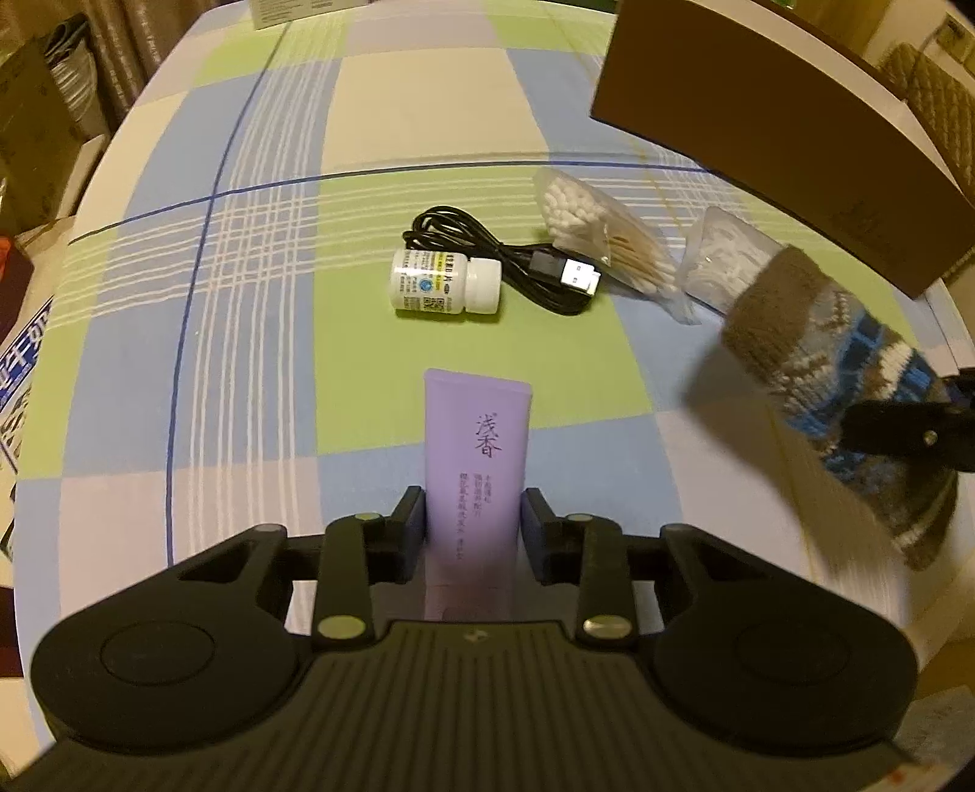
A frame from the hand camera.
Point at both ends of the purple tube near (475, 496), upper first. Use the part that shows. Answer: (478, 370) and (471, 621)
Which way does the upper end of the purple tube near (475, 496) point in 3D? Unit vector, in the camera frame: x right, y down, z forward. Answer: [0.03, -0.96, -0.27]
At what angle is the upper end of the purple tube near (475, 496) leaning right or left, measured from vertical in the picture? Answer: 2° right
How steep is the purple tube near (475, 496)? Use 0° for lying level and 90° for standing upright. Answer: 37°
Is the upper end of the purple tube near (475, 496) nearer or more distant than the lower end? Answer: nearer
